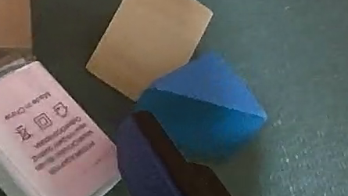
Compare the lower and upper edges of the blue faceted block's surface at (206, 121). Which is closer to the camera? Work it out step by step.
Normal (right, down, forward): [-0.11, 0.78, -0.62]
Result: upper

